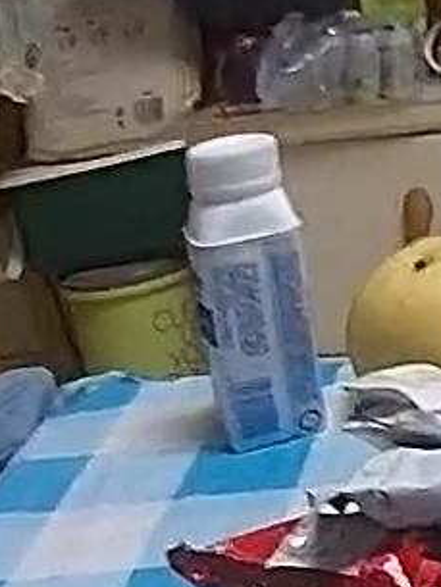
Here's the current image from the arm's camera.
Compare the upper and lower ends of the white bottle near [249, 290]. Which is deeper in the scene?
the lower end
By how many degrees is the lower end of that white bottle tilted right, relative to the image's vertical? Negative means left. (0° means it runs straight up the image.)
7
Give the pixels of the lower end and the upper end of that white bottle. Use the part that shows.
[271, 446] and [232, 134]
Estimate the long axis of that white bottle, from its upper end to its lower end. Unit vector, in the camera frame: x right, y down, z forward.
x=0.14, y=0.96, z=0.24
